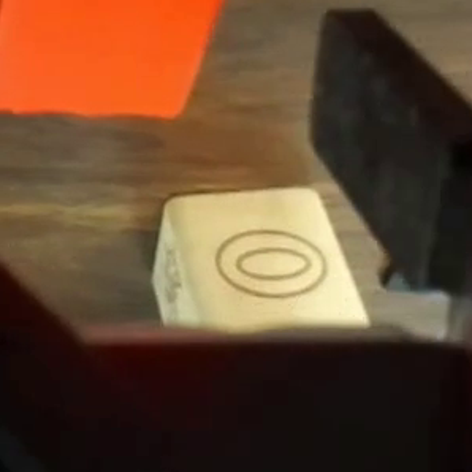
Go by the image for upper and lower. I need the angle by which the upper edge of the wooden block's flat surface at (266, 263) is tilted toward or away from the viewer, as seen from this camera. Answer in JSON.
{"direction": "away", "degrees": 32}

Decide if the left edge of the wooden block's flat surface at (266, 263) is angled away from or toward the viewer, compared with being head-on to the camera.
toward

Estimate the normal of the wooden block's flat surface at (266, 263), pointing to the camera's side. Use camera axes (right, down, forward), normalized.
(0.16, -0.54, -0.82)

